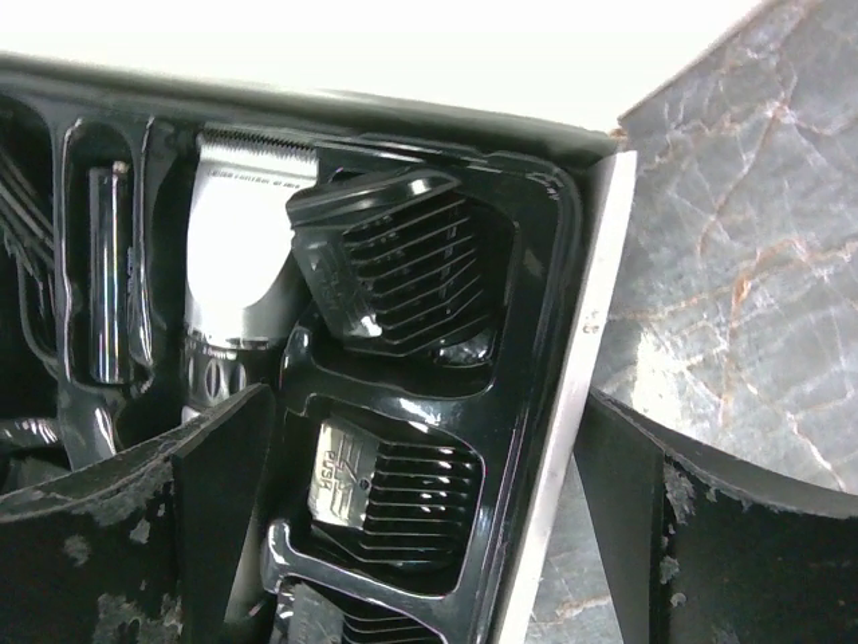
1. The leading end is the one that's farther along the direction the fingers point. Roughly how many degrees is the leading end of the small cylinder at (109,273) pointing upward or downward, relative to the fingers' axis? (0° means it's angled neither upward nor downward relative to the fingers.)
50 degrees up.
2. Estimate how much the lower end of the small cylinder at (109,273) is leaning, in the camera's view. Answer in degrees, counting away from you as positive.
7
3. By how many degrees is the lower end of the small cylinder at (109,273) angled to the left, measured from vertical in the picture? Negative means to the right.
1
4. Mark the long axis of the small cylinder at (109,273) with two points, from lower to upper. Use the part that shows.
(108,384) and (111,160)
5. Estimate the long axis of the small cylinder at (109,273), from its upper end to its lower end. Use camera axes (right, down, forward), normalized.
x=-0.12, y=0.98, z=0.16
